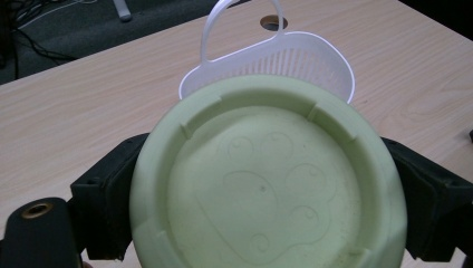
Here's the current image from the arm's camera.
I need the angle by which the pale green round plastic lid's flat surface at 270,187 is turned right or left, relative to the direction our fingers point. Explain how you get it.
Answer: Normal (right, down, forward): [-0.01, -0.30, -0.95]
Fingers: [0.00, -0.30, 0.95]
Result: 1° left
